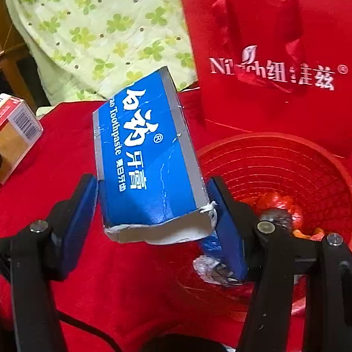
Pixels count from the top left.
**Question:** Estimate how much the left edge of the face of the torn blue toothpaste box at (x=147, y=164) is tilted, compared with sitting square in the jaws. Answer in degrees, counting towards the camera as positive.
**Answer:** -24

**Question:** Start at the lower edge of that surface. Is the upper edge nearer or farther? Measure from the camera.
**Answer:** farther

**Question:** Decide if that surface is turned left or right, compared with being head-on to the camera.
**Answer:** left

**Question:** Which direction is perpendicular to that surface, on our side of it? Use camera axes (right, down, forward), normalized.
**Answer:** [-0.32, -0.31, -0.90]

